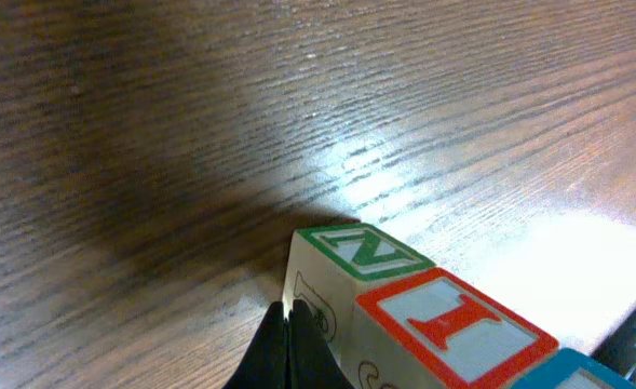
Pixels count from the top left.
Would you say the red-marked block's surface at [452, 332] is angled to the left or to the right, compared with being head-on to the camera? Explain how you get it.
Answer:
Normal (right, down, forward): x=0.10, y=-0.94, z=-0.34
Result: Right
